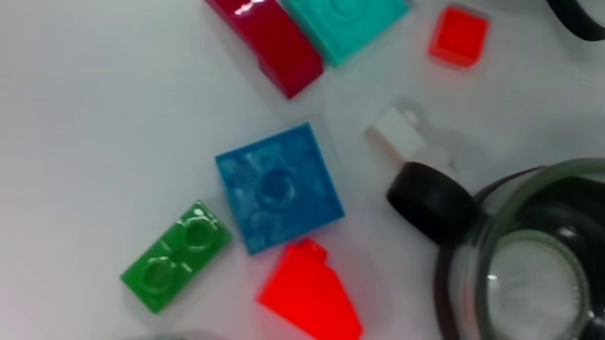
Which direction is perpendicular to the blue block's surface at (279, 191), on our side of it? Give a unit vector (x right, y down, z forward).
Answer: [0.12, -0.11, -0.99]
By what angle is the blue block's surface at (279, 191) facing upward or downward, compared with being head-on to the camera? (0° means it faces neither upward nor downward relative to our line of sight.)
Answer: Up by 5°
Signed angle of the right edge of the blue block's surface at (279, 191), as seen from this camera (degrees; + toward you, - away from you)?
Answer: -5
